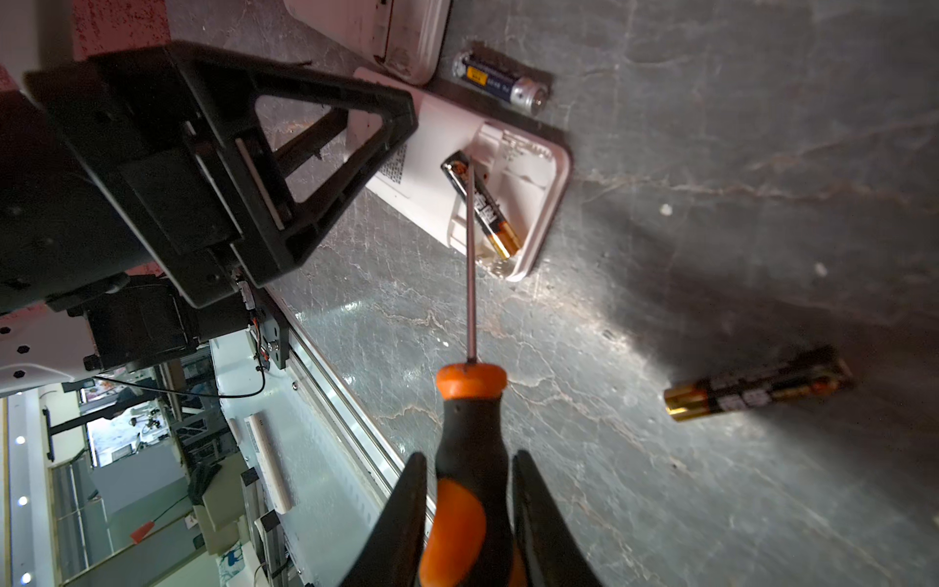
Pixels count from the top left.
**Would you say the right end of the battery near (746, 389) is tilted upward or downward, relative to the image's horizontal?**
Upward

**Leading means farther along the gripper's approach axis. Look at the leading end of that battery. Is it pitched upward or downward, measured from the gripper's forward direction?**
Downward

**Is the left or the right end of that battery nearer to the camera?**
The right end

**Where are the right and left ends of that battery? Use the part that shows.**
(848, 368) and (666, 406)

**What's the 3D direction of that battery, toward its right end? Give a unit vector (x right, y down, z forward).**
(0.60, -0.42, -0.69)

